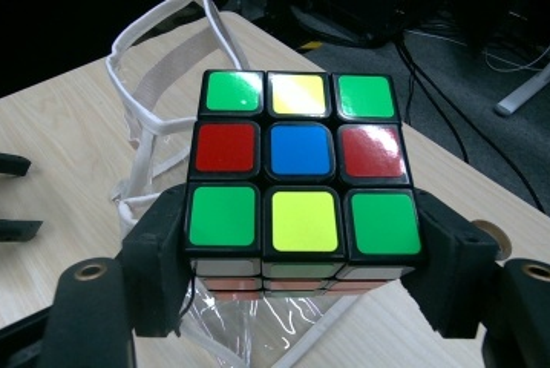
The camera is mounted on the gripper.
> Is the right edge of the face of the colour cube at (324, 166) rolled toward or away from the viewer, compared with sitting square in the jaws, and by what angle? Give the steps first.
Normal (right, down, forward): [0.06, -0.47, -0.88]
Line between the fingertips: [1.00, 0.01, 0.04]
Result: 1 deg away.
